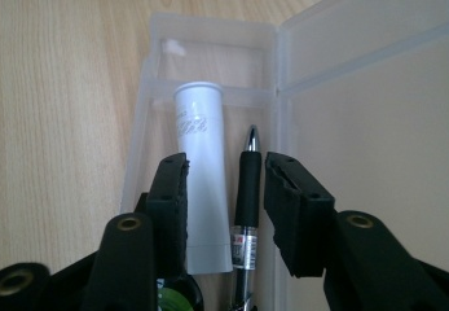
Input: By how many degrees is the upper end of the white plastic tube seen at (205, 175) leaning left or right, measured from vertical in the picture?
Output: 6 deg left.
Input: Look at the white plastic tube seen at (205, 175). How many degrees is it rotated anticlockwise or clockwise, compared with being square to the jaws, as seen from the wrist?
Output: 7 deg anticlockwise.
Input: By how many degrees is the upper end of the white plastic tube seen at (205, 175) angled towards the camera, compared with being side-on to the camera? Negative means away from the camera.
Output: -6
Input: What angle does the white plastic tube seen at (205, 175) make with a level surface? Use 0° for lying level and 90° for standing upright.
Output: 5 deg.
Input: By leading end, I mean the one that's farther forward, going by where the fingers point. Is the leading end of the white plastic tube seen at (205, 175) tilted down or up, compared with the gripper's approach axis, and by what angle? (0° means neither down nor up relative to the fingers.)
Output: 63 deg up.
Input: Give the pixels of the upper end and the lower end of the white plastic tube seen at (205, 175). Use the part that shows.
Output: (195, 82) and (215, 272)
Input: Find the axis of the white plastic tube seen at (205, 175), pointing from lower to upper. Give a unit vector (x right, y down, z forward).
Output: x=-0.11, y=-0.98, z=0.16
